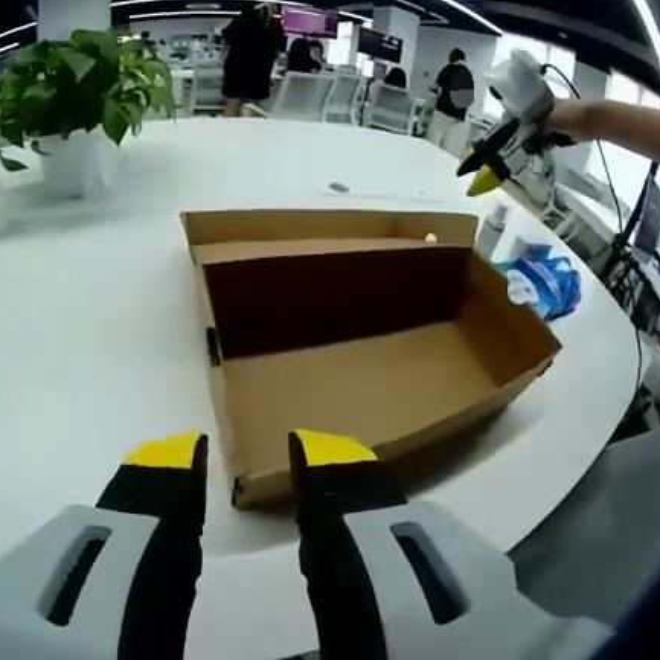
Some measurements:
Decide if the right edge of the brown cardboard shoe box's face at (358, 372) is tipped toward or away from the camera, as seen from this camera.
away

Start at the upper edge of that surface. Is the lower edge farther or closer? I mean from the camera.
closer

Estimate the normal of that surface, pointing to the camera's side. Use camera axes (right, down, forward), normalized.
x=0.25, y=-0.61, z=-0.75

